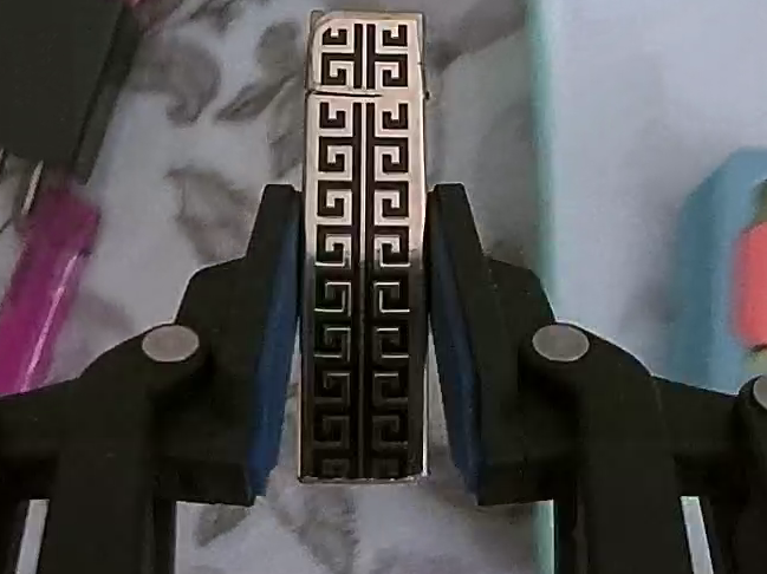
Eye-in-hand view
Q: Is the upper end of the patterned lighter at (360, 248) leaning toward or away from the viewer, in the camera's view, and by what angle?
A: 3 degrees away.
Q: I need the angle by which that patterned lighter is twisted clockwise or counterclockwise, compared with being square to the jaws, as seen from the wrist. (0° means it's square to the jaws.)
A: 1 degree CCW.
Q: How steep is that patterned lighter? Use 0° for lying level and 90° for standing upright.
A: 8 degrees.
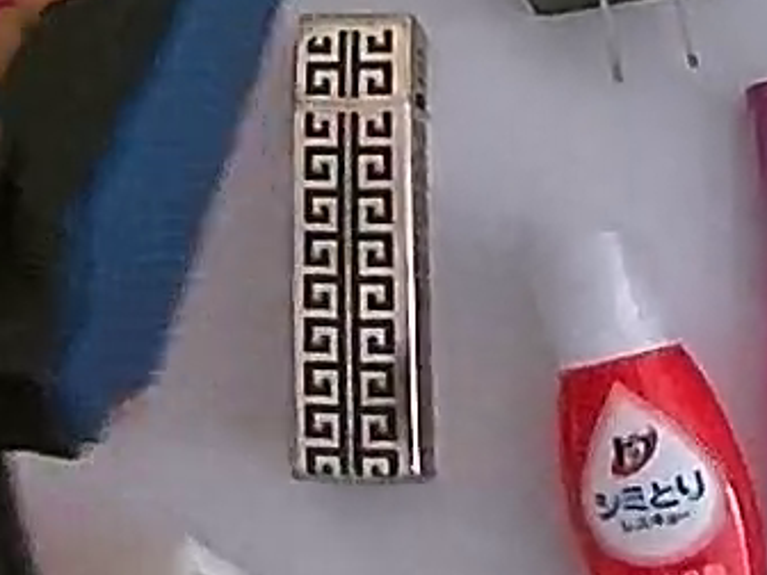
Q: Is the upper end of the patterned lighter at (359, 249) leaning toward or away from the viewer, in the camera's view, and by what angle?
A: 5 degrees away.
